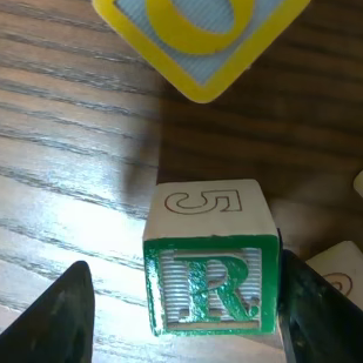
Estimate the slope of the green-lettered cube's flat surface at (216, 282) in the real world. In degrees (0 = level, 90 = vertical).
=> 2 degrees
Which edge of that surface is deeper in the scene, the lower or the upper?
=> The lower edge
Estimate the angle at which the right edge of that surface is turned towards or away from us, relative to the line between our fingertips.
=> Towards us by 3 degrees
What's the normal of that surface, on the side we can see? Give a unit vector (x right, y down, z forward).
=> (-0.04, 0.35, -0.94)
